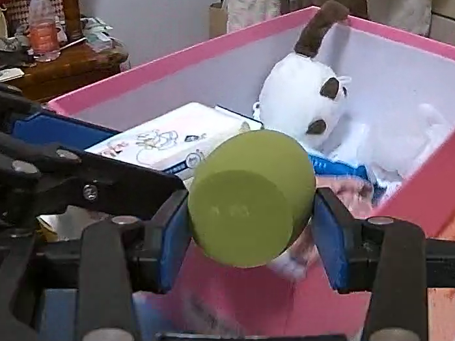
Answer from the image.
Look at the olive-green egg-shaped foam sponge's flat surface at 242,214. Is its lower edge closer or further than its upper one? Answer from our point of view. further
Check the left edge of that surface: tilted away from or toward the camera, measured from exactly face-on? away
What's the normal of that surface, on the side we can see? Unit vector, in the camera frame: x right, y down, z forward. [-0.19, 0.25, -0.95]
